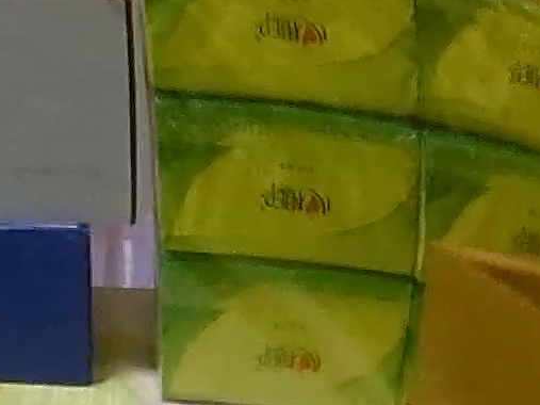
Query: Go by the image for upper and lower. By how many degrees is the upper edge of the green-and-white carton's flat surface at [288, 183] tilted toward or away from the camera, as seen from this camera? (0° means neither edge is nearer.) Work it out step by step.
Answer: Normal (right, down, forward): x=0.15, y=0.12, z=-0.98
Result: 5 degrees toward
